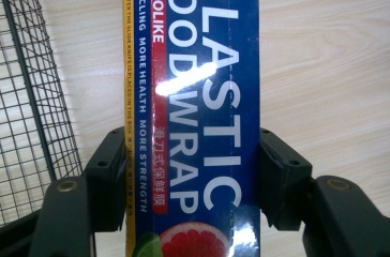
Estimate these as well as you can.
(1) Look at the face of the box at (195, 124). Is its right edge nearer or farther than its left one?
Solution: Farther.
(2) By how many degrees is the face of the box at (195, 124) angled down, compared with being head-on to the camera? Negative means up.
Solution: -2
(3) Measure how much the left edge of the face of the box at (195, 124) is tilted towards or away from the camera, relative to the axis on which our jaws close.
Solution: Towards the camera by 11°.
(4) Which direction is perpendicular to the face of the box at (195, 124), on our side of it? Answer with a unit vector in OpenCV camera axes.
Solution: [0.32, -0.02, -0.95]
